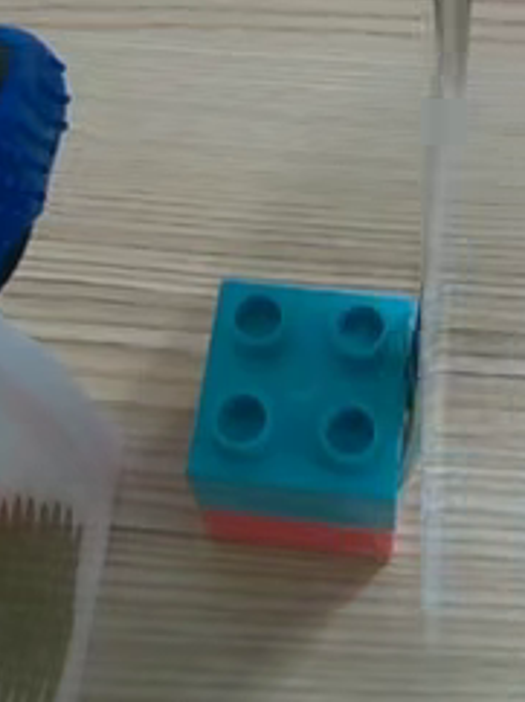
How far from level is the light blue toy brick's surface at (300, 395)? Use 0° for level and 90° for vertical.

6 degrees

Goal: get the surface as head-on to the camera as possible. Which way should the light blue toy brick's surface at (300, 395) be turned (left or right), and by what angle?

Turn it 5 degrees right

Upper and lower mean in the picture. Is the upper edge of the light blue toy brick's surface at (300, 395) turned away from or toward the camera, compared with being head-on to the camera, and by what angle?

13 degrees away from the camera

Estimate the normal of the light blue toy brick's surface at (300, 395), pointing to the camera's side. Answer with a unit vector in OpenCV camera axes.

(-0.11, -0.26, -0.96)

